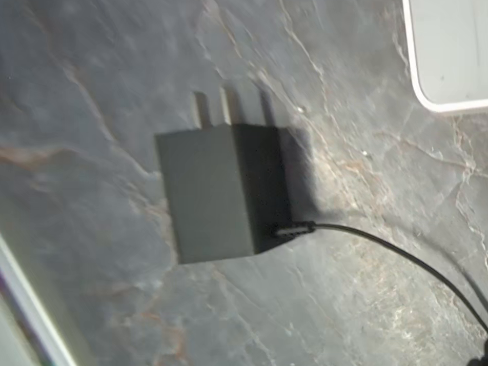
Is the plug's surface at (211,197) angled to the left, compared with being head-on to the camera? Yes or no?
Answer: yes
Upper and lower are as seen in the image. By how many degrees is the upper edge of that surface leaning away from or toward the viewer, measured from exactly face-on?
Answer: 9 deg toward
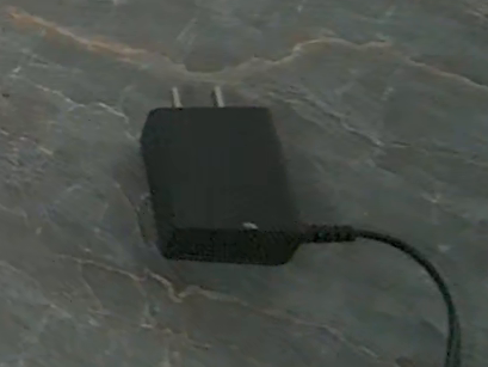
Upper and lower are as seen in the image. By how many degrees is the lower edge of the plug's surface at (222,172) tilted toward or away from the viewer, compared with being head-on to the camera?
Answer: 31 deg toward
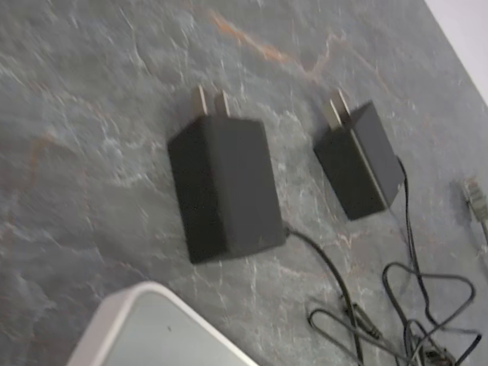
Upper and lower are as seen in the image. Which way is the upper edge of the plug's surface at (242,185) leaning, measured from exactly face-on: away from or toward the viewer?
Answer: away
